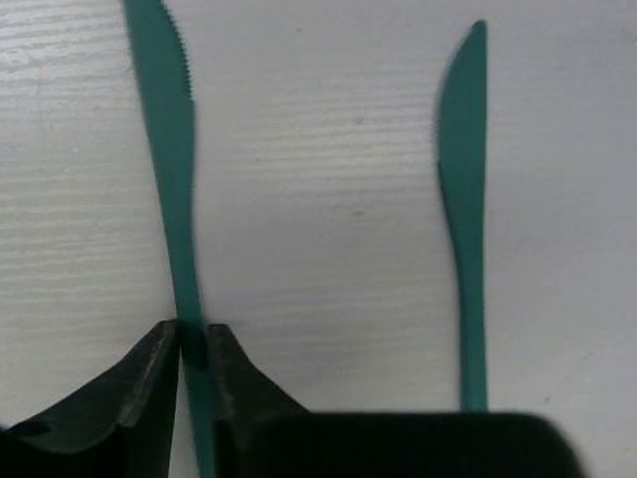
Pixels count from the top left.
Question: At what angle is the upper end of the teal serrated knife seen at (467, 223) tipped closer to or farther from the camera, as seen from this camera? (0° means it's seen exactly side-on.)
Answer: closer by 13 degrees

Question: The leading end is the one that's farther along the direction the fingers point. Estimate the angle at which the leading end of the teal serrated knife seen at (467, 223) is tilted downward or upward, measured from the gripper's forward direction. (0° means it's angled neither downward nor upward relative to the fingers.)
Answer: up by 53 degrees

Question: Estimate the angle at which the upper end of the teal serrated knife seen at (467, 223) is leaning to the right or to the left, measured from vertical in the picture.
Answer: left by 3 degrees

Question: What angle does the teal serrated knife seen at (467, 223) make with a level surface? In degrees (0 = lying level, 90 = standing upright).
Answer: 0 degrees

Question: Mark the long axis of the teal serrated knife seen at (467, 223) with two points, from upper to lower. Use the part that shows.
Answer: (457, 26) and (475, 412)

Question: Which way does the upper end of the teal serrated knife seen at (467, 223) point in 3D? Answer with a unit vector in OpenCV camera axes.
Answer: (-0.12, -0.97, -0.20)

